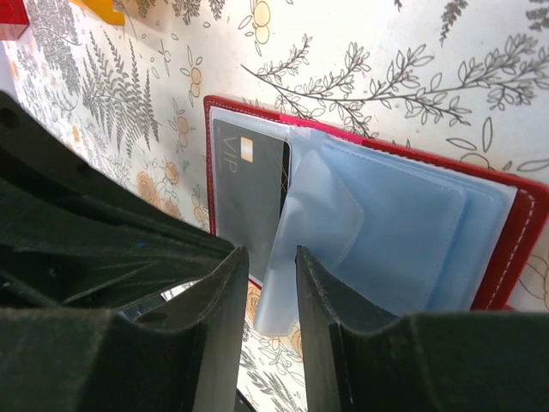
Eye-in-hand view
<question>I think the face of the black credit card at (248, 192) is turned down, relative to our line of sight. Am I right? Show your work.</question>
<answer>Normal (right, down, forward): x=-0.74, y=0.25, z=-0.63
Result: yep</answer>
